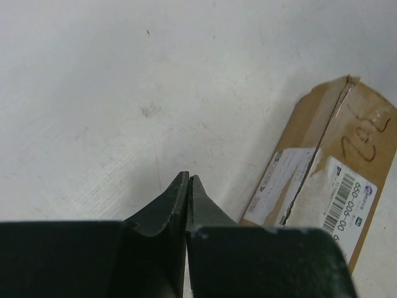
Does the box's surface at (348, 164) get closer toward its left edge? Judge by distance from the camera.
yep
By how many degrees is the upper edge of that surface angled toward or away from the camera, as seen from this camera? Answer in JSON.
{"direction": "away", "degrees": 5}
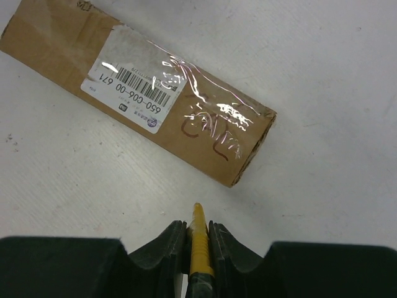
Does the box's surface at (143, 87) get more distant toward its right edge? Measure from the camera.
nope
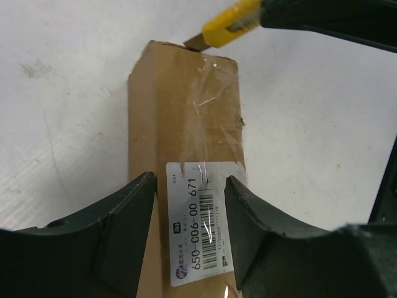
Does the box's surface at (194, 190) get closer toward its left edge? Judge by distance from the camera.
yep
